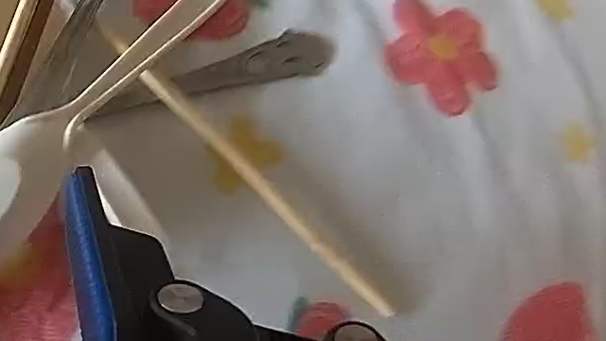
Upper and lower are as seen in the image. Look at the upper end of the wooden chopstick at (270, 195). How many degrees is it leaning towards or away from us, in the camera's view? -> away from us by 5°
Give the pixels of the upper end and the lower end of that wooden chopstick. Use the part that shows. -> (145, 72) and (389, 319)
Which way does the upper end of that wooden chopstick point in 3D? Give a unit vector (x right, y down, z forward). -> [-0.73, -0.68, 0.06]
